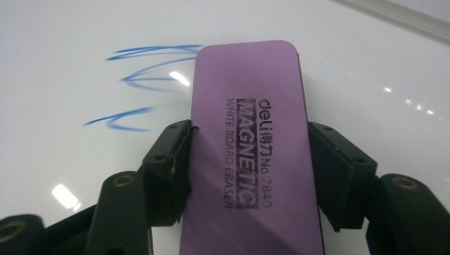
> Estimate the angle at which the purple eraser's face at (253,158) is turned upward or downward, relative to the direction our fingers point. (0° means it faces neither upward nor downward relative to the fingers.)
36 degrees up
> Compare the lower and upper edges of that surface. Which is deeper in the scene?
upper
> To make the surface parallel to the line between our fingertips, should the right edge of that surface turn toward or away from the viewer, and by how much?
turn it 7 degrees away from the viewer
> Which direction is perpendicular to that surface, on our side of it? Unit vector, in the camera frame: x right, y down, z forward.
[-0.12, -0.31, -0.94]
